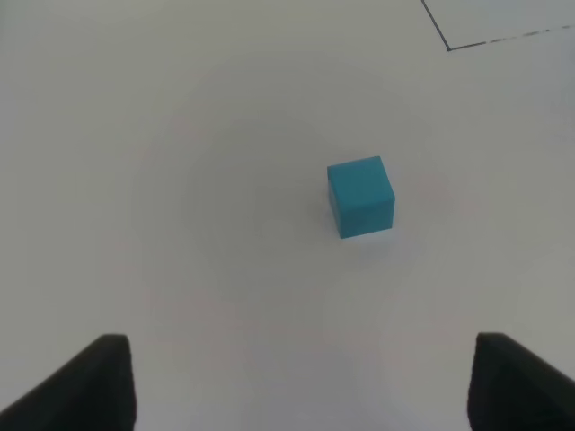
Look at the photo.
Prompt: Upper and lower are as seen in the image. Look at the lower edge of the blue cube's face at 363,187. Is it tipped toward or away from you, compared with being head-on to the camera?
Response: toward

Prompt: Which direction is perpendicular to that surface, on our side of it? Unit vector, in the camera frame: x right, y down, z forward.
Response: (-0.10, -0.56, -0.83)

